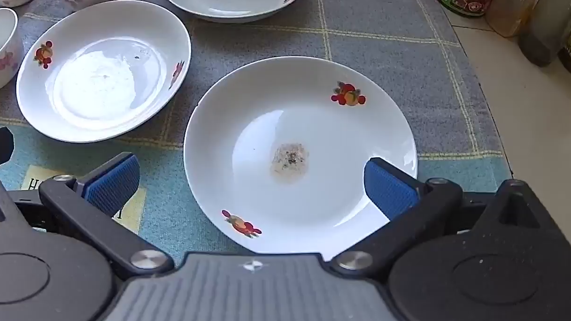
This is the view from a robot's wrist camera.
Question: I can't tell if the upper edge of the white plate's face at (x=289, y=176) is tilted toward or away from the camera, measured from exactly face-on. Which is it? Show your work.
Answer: Normal (right, down, forward): [0.10, -0.45, -0.89]
Result: away from the camera

